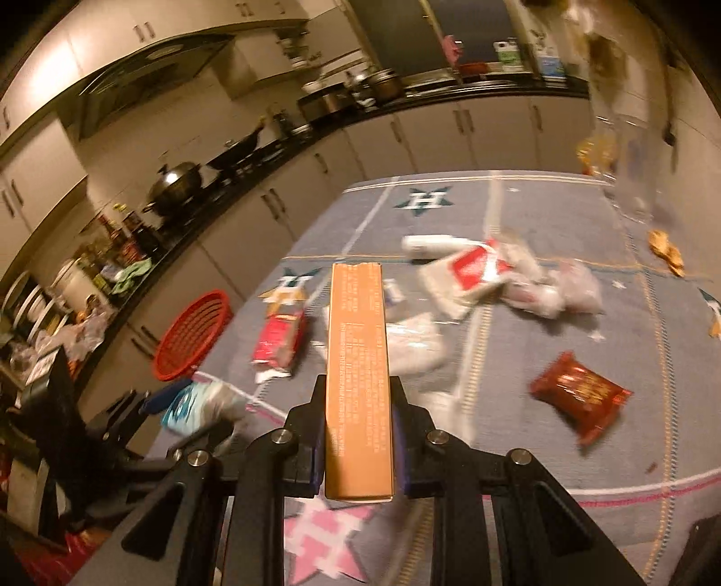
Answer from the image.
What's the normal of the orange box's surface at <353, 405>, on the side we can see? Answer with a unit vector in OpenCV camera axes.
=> (0.02, -0.64, -0.76)
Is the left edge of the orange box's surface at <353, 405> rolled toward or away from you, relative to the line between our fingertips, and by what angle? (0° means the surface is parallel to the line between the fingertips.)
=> 0°
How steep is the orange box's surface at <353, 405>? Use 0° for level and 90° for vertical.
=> 23°
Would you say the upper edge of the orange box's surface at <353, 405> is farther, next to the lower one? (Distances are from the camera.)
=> Yes
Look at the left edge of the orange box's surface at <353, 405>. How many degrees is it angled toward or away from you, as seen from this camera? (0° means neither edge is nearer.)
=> 0°
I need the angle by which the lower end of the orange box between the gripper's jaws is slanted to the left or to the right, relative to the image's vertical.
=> To the right by 1°
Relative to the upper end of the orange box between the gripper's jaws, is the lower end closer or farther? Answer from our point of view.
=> Closer
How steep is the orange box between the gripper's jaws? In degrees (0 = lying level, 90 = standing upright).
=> 8°
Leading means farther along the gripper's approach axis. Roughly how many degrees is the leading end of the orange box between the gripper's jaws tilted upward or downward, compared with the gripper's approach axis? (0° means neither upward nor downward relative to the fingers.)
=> Upward by 39°
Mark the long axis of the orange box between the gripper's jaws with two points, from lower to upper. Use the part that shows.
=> <360, 502> and <354, 263>
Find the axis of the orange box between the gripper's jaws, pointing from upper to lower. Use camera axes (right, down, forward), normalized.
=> (0.03, 0.77, -0.64)
